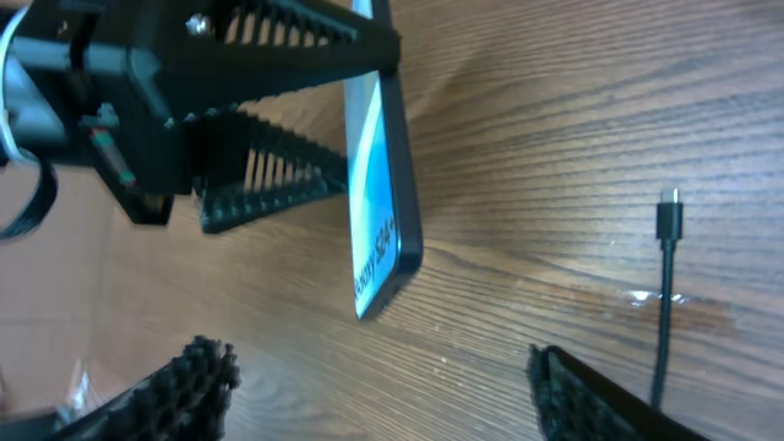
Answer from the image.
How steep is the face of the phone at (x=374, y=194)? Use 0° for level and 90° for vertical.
37 deg
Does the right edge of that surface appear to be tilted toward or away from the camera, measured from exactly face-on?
toward the camera
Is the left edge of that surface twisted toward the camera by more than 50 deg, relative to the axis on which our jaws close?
no
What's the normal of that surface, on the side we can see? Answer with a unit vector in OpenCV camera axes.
x=-0.96, y=0.00, z=-0.28
